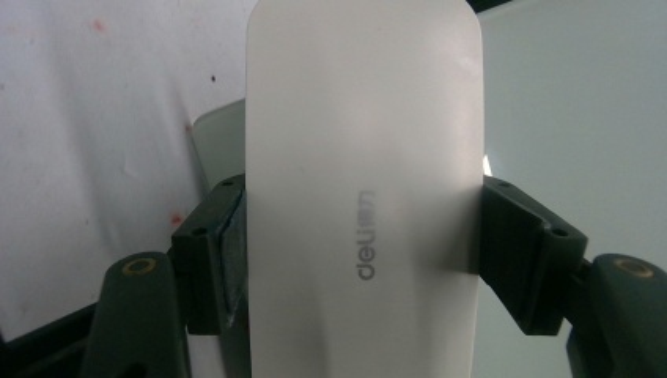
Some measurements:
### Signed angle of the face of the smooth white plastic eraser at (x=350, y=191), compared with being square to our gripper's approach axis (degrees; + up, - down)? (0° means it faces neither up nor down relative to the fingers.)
14

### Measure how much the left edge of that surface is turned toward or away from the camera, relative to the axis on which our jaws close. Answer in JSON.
{"direction": "toward", "degrees": 2}

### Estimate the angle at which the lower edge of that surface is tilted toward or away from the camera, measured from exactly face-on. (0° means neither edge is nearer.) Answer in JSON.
{"direction": "away", "degrees": 5}

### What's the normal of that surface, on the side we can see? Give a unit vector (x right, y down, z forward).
(0.03, 0.07, -1.00)

